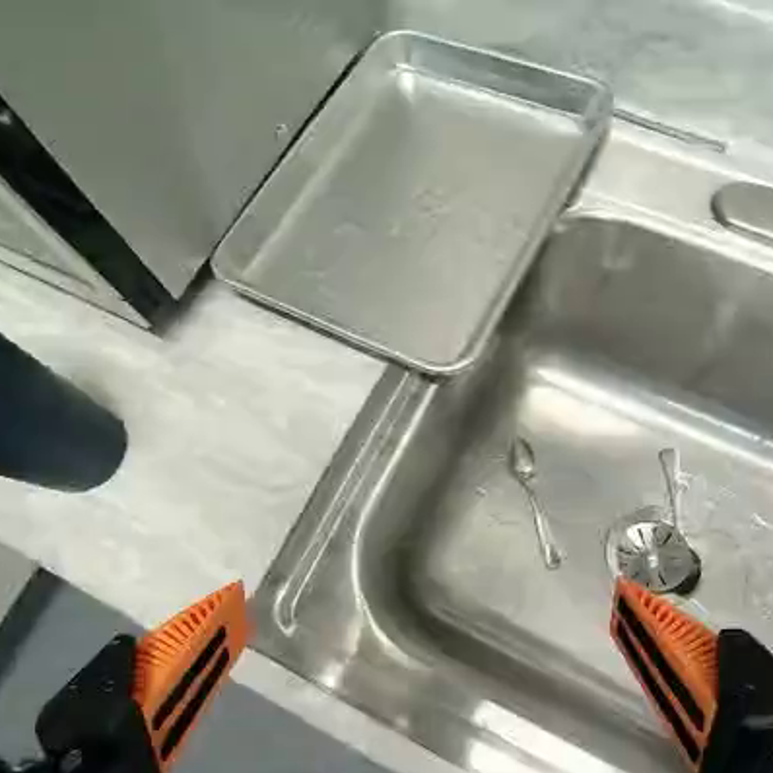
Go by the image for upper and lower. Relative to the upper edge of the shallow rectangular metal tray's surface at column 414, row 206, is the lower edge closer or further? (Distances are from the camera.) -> closer
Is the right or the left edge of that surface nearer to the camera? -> right
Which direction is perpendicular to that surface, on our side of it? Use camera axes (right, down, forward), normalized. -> [-0.16, -0.48, -0.87]
